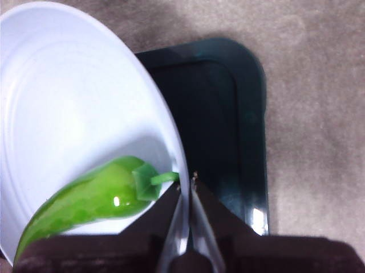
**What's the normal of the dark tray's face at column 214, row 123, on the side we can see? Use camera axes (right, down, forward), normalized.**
[-0.49, 0.14, -0.86]

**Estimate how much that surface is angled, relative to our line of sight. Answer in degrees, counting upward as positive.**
-6

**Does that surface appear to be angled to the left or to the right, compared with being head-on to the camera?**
Left

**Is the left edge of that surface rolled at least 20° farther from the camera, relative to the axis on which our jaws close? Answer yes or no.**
Yes

